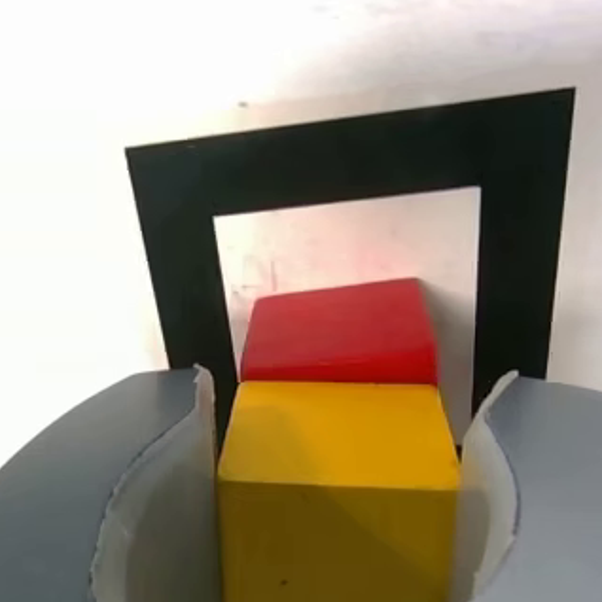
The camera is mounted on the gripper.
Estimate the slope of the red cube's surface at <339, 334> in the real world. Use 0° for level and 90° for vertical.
87°.
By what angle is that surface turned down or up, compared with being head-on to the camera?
Up by 68°.
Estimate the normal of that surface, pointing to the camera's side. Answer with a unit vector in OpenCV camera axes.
(-0.10, -0.94, -0.33)
